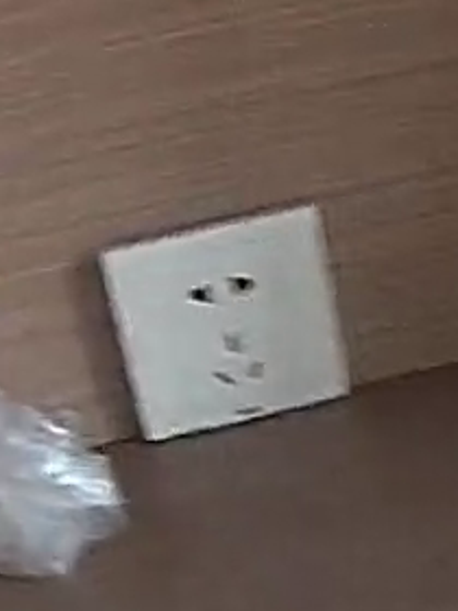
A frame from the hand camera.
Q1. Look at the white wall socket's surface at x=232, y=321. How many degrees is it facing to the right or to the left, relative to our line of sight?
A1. to the right by 7°

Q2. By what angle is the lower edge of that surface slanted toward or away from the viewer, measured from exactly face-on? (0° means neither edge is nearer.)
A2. away from the viewer by 22°

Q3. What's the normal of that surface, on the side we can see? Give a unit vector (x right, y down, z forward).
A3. [0.11, 0.36, -0.92]

